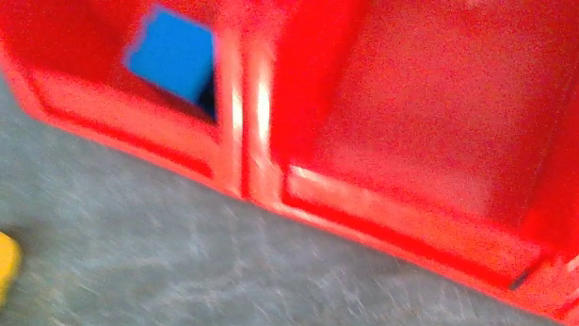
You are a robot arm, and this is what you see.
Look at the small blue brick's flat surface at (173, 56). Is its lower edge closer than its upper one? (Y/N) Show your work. Normal (right, down, forward): (-0.21, -0.26, -0.94)
Result: Y
